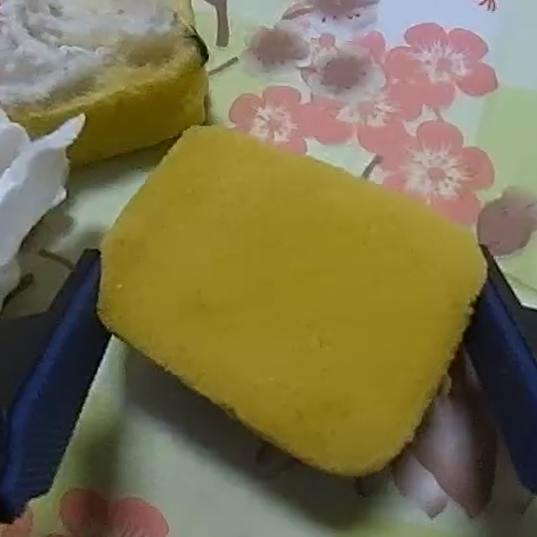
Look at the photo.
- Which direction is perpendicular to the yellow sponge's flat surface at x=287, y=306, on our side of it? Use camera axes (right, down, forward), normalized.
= x=-0.15, y=-0.31, z=-0.94
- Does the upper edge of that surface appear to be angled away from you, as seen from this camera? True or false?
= True.
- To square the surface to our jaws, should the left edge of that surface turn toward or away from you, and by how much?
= Turn it 7° toward me.
